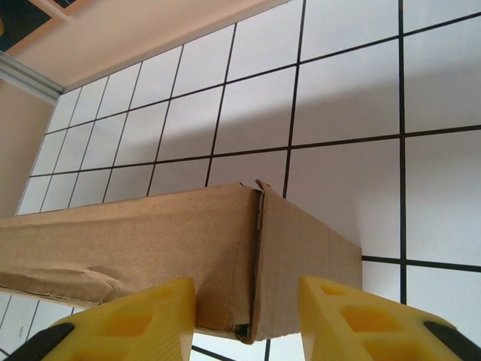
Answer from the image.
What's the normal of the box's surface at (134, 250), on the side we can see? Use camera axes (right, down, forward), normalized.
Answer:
(-0.58, -0.28, -0.76)
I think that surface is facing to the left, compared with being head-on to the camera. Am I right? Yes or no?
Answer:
yes
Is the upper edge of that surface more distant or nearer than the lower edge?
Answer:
more distant
